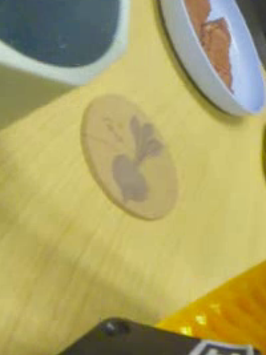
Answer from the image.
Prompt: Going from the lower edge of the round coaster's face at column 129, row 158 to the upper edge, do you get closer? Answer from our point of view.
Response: No

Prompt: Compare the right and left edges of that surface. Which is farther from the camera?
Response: Right

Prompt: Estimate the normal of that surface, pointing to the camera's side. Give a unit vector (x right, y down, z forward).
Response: (0.76, -0.33, -0.56)

